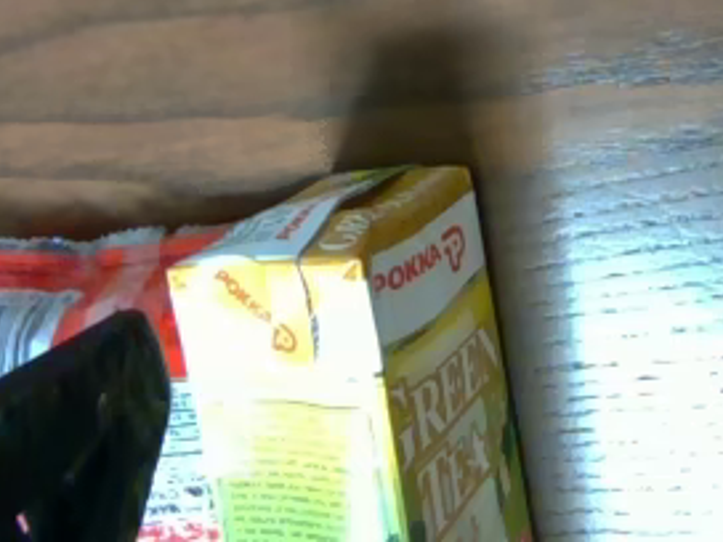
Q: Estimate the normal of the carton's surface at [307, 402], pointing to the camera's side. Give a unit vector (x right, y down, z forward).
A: (-0.46, 0.32, -0.83)
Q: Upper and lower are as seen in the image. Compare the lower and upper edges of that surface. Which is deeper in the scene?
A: lower
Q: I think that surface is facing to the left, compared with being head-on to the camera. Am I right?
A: yes
